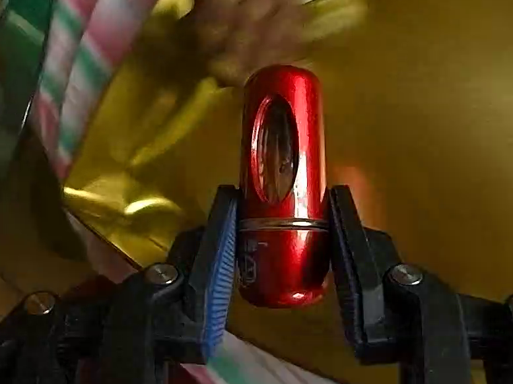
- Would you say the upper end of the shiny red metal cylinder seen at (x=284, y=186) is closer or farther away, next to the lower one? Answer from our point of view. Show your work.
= Ends: upper (x=281, y=65); lower (x=287, y=307)
Axis, lower to upper (right, down, forward): (0.00, -0.99, 0.15)
Result: Farther away
